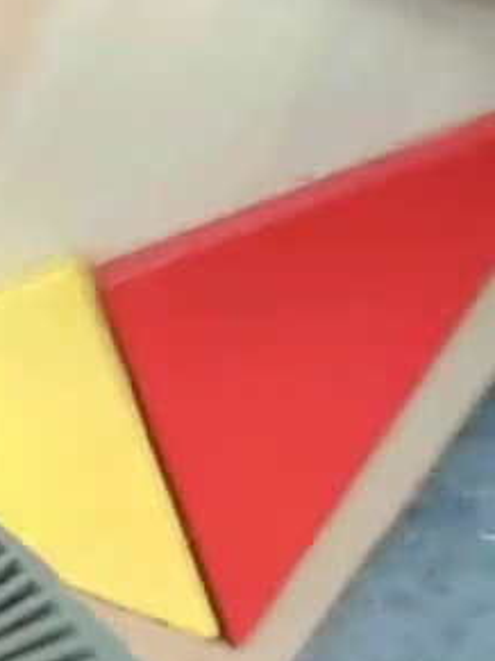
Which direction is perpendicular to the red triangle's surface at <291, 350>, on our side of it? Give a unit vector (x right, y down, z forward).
x=0.29, y=0.32, z=-0.90
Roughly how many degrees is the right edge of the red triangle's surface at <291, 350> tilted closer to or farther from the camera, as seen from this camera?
19° farther.
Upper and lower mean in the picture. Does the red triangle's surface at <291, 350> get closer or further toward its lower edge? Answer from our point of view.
Further.
